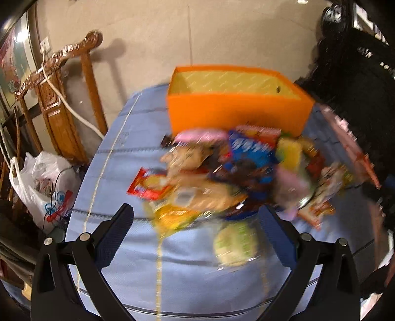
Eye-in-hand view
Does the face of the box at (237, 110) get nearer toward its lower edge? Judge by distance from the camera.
No.
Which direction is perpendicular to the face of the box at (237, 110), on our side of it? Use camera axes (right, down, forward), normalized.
[0.03, 0.79, -0.61]
